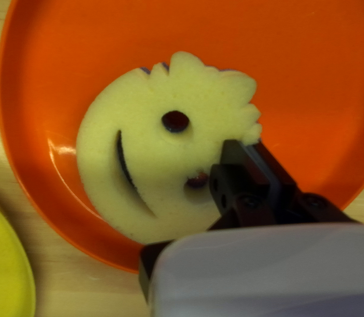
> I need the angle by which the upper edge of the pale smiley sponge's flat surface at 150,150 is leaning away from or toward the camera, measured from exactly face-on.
Toward the camera by 17 degrees
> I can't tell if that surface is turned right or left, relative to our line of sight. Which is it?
Left
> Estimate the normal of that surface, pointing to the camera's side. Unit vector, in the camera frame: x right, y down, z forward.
x=-0.08, y=0.31, z=-0.95
